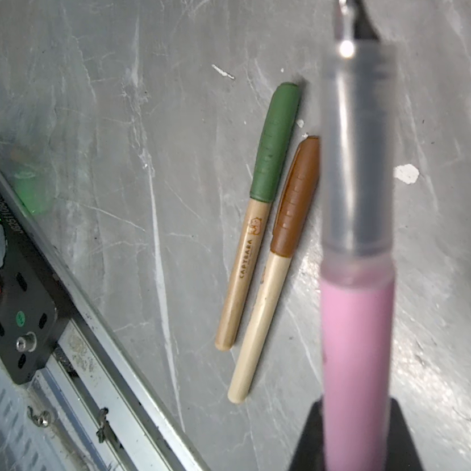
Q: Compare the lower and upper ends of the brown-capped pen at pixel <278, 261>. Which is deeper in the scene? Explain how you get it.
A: Ends: lower <235, 403>; upper <316, 136>
Axis, upper to lower (right, down, forward): [-0.26, 0.92, 0.28]
Result: the lower end
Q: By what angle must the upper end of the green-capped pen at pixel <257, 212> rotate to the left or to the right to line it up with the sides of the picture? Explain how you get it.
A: Ends: upper <289, 82>; lower <223, 350>
Result: turn it to the left by 14 deg
